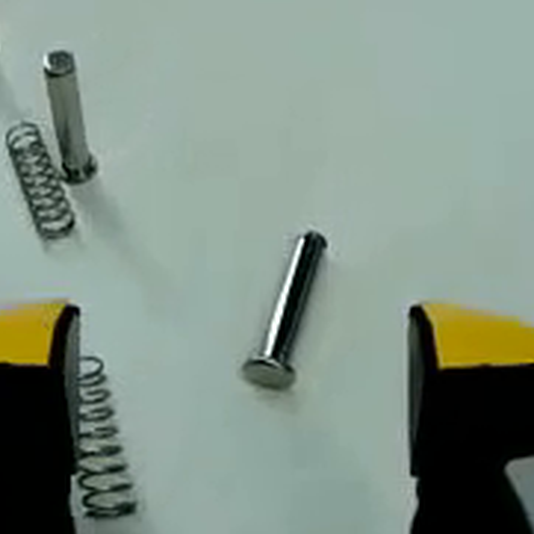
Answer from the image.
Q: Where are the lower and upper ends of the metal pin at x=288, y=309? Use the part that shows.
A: x=263, y=387 and x=312, y=231
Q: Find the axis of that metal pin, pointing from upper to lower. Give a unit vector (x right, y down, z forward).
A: x=-0.25, y=0.74, z=-0.62
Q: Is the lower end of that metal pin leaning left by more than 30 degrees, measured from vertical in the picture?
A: nope
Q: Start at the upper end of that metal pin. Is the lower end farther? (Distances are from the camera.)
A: nope
